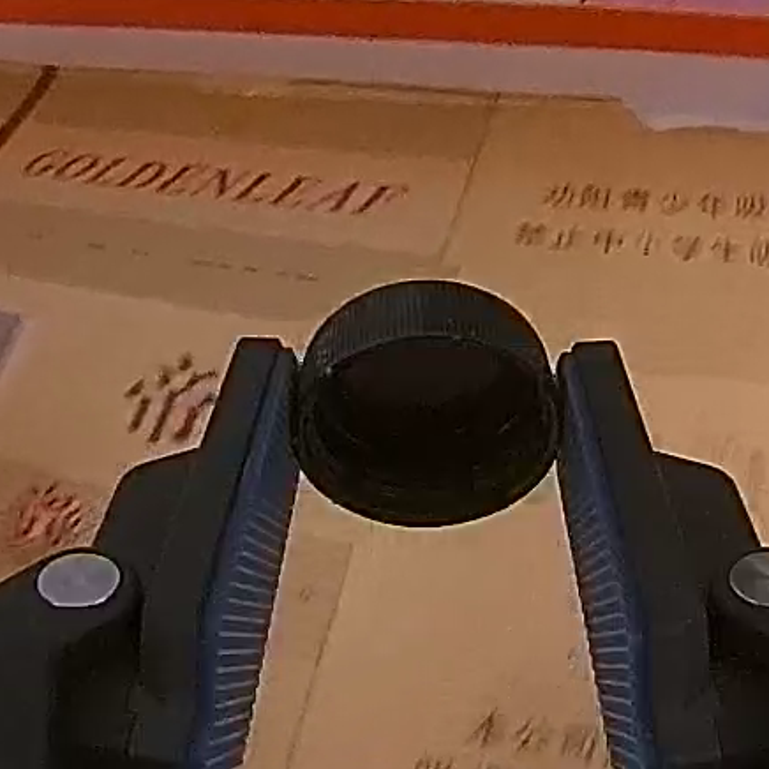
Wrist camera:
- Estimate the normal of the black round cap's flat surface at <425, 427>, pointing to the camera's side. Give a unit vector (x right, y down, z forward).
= (-0.05, 0.64, -0.77)
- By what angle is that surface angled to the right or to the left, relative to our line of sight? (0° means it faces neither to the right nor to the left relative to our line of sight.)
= Left by 1°
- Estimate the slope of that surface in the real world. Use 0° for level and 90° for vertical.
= 72°
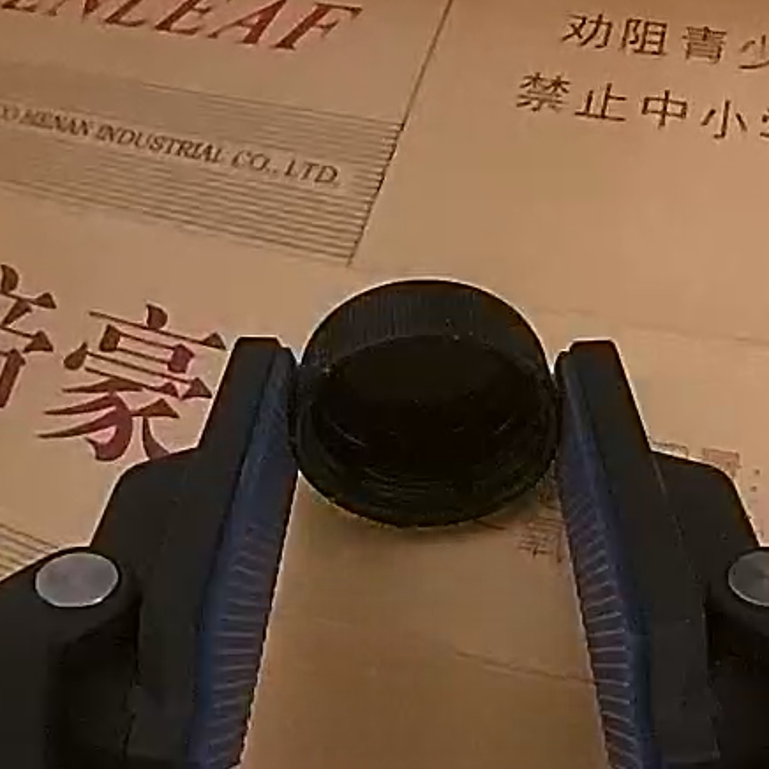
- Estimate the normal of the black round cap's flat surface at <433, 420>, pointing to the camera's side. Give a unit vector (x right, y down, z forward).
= (-0.06, 0.74, -0.67)
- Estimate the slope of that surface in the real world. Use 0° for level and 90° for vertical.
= 69°
